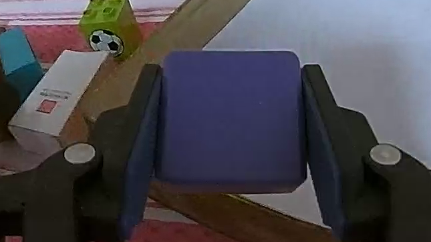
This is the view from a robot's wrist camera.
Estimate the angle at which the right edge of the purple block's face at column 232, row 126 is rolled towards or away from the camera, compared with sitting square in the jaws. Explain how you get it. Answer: Normal (right, down, forward): x=-0.04, y=-0.23, z=-0.97
Line between the fingertips: x=1.00, y=0.01, z=-0.03
Result: Towards by 1°.
